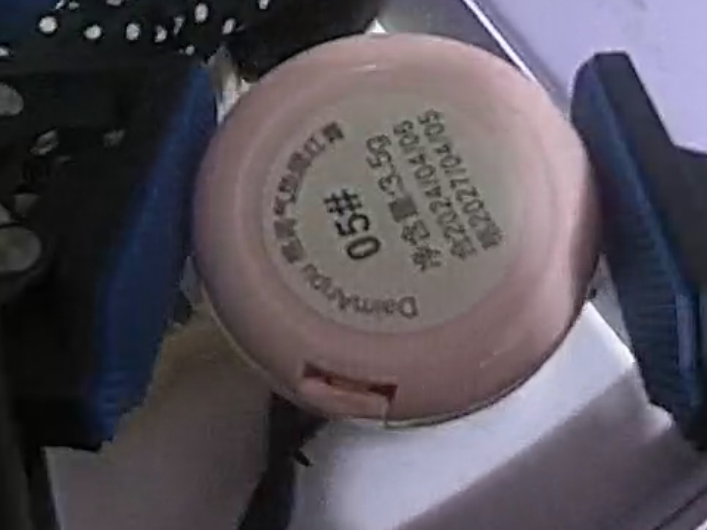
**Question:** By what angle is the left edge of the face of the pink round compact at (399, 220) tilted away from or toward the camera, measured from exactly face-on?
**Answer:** 1° away.

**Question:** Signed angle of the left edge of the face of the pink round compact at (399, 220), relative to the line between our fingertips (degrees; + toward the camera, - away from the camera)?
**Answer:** -2

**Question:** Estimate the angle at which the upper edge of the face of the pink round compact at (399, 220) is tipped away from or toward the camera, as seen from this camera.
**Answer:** 15° away.

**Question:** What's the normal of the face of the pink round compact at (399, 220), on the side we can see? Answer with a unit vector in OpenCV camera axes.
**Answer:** [-0.07, -0.21, -0.98]

